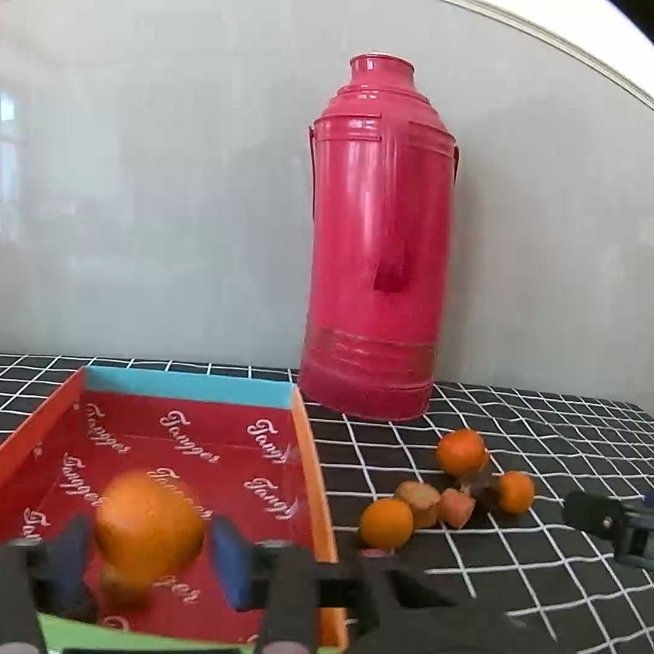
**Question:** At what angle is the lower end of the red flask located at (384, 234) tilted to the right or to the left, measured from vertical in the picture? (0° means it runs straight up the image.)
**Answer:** left by 4°

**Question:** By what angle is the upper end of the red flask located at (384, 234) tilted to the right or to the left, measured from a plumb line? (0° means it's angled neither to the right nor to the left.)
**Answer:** 0°

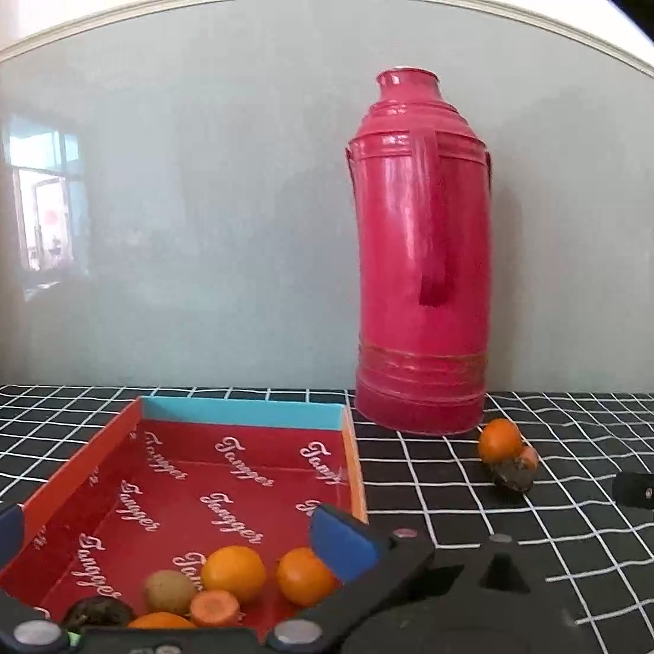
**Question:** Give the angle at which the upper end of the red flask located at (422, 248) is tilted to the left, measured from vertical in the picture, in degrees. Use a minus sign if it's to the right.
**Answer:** 2

